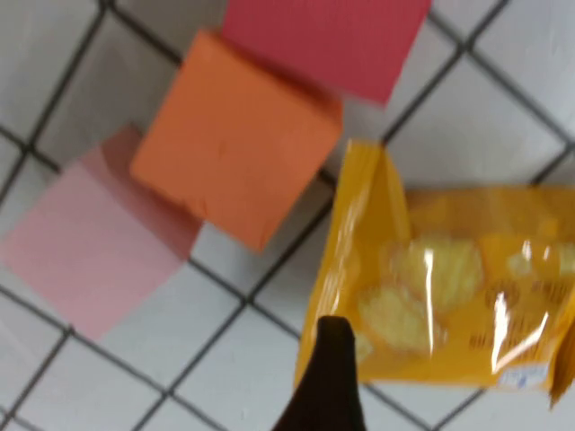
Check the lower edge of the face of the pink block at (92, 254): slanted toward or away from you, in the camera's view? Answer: away from me
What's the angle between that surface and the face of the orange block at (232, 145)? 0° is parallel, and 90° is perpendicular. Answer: 4°
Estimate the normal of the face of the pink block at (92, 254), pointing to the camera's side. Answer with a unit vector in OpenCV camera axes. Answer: [-0.06, 0.34, -0.94]
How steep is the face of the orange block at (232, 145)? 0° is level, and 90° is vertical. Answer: 4°
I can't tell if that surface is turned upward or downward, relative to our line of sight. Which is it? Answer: downward
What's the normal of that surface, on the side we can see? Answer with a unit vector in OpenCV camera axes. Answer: [-0.01, 0.30, -0.95]
